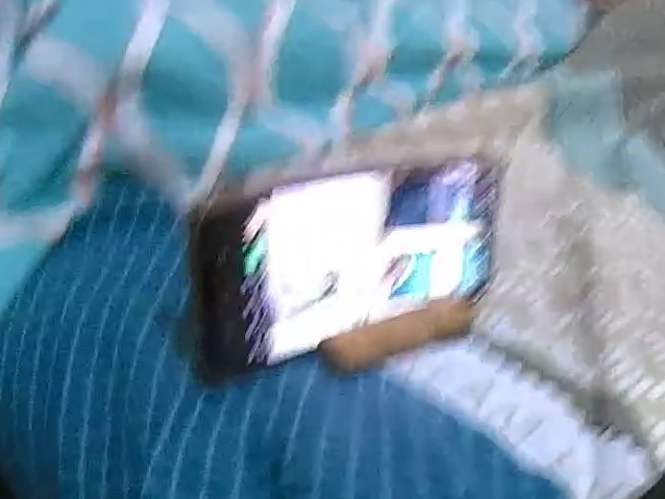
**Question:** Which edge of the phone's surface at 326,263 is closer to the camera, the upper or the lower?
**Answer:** upper

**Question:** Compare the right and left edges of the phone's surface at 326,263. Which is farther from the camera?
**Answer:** right

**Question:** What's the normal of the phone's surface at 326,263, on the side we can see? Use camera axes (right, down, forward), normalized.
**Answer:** (0.55, 0.12, -0.83)

